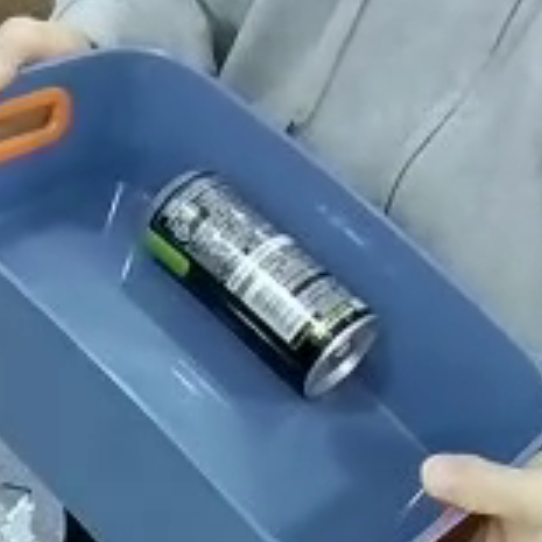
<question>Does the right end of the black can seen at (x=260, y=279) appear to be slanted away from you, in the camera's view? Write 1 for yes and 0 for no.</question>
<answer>0</answer>
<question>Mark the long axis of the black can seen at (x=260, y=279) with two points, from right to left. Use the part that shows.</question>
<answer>(x=356, y=367) and (x=160, y=195)</answer>
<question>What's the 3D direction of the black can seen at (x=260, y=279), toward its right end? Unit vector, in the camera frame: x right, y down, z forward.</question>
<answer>[0.71, 0.62, -0.33]</answer>
